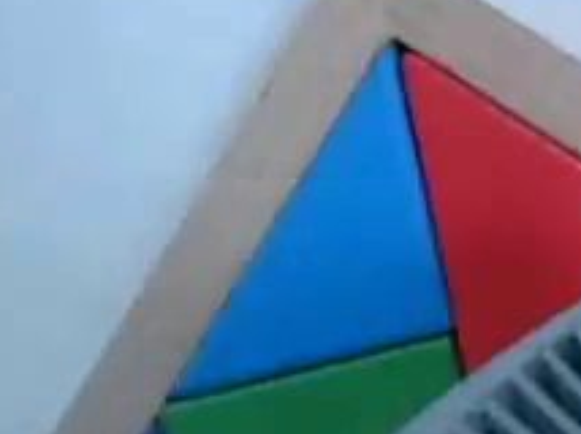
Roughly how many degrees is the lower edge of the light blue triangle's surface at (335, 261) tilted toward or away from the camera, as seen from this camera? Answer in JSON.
{"direction": "away", "degrees": 2}
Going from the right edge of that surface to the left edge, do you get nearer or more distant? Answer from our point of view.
More distant
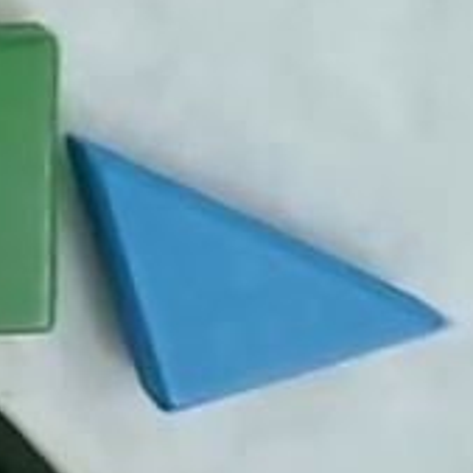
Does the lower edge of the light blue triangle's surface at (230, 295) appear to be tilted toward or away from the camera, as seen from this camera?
Away
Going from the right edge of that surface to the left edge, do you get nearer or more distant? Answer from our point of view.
Nearer
